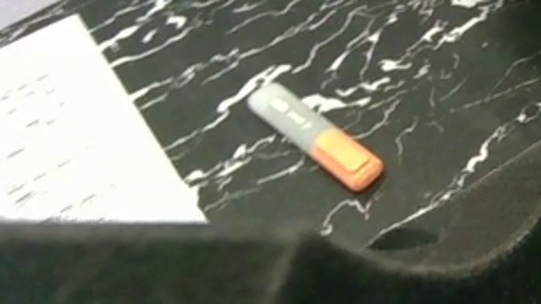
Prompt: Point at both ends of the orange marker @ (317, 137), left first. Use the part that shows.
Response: (258, 90) and (373, 182)

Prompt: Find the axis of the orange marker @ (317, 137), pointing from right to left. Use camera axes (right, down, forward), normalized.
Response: x=-0.50, y=-0.48, z=0.72

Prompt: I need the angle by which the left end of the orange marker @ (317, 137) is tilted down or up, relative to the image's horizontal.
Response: Up by 39 degrees.

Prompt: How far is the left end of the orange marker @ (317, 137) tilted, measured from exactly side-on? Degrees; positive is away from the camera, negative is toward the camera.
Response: 45

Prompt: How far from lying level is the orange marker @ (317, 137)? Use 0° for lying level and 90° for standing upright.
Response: 2 degrees.

